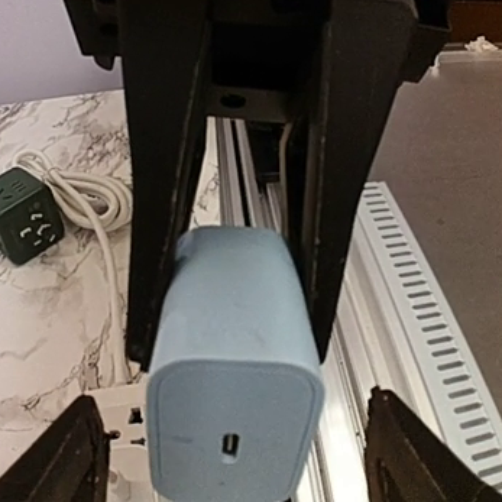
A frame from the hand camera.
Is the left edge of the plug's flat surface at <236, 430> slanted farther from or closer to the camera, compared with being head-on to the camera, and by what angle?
1 deg closer to the camera
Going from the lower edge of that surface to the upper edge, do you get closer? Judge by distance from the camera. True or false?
true
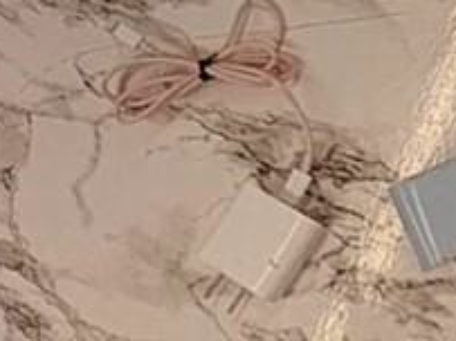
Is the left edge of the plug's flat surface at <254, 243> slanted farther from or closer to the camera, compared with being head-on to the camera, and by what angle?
14 deg farther from the camera
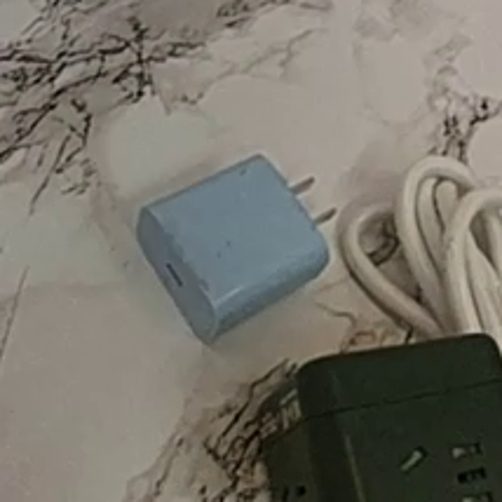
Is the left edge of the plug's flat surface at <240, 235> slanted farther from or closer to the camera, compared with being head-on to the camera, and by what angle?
14 deg closer to the camera
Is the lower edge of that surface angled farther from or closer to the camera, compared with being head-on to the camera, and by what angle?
24 deg closer to the camera
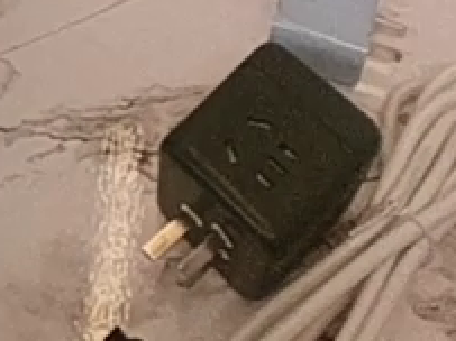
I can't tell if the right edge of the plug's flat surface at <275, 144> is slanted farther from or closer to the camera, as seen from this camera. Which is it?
farther from the camera
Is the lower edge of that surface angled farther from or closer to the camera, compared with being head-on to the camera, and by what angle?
27 deg closer to the camera
